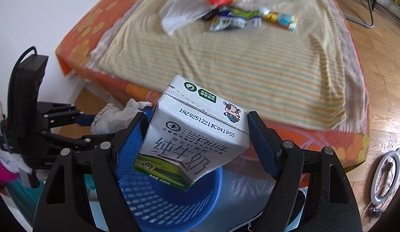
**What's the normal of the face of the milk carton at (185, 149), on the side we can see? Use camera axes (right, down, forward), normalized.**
x=-0.20, y=0.60, z=-0.78

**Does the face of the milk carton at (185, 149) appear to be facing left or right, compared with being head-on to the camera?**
Left

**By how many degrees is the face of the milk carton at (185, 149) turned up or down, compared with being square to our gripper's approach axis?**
Down by 7 degrees

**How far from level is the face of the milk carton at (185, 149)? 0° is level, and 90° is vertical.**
54 degrees

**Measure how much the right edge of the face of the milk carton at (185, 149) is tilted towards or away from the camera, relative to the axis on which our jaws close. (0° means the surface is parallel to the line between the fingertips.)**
Towards by 13 degrees

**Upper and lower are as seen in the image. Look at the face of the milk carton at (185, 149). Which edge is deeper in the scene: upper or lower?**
Lower

